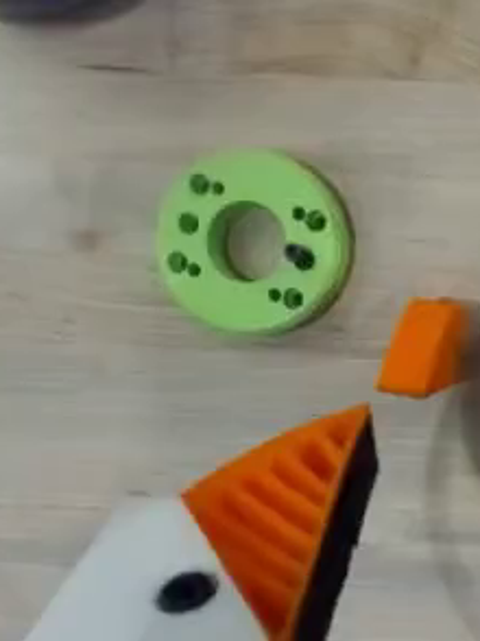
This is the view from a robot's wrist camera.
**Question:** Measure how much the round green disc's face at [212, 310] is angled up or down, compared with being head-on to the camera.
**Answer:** up by 1 deg

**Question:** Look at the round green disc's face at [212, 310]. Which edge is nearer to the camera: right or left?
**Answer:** right

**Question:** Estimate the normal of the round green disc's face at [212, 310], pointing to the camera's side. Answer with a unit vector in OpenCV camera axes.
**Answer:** (-0.37, -0.01, -0.93)

